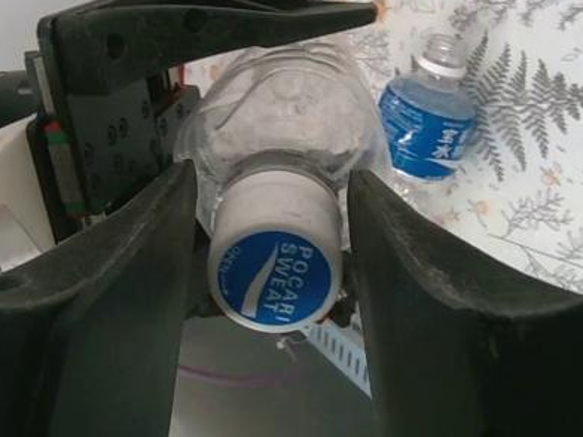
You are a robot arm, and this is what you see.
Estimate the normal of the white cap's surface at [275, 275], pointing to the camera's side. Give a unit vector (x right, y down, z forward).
[-0.03, 0.47, -0.88]

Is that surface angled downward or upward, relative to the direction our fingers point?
up

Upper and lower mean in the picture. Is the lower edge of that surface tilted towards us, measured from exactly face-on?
no

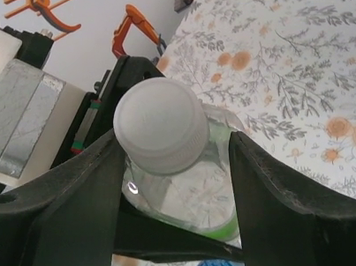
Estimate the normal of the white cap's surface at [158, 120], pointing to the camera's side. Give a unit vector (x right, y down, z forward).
[-0.24, -0.35, -0.90]

